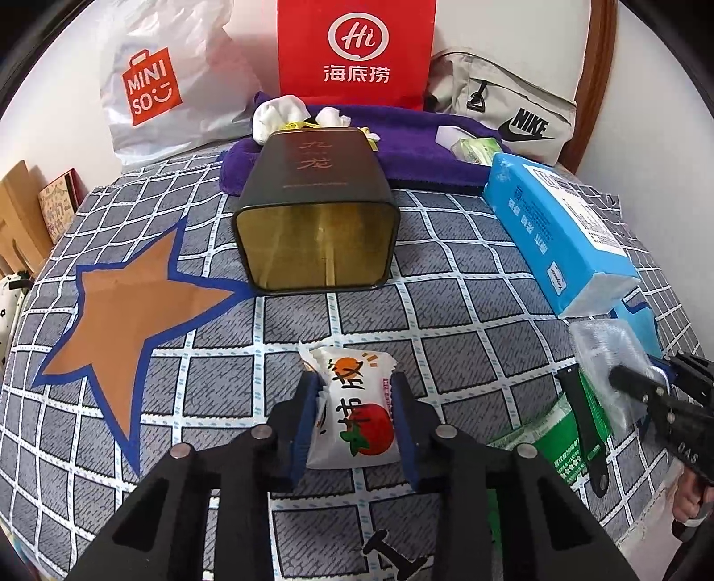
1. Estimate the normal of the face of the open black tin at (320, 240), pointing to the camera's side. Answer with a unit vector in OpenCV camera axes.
(0.11, 0.77, -0.63)
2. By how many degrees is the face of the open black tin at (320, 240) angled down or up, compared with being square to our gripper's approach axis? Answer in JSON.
{"direction": "down", "degrees": 40}
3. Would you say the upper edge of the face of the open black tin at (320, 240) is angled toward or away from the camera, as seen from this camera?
toward
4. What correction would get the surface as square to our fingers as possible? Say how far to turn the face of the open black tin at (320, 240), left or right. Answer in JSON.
{"turn": "left", "degrees": 7}
